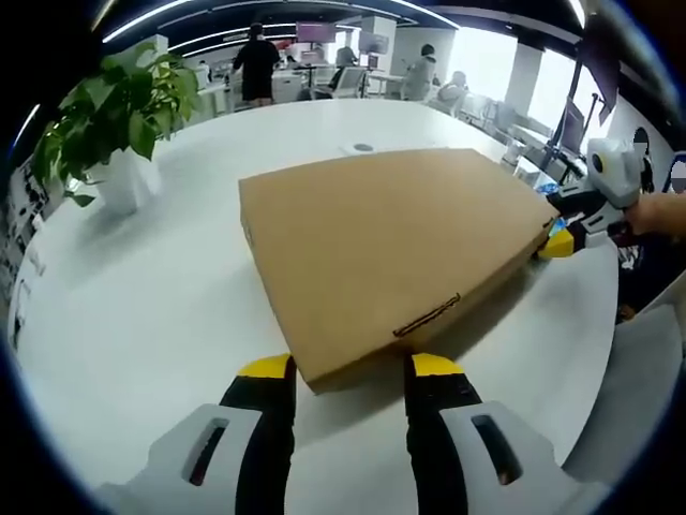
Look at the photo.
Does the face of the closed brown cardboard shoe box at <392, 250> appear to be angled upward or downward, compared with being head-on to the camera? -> up
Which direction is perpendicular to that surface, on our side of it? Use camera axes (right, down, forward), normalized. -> x=0.05, y=-0.63, z=-0.77
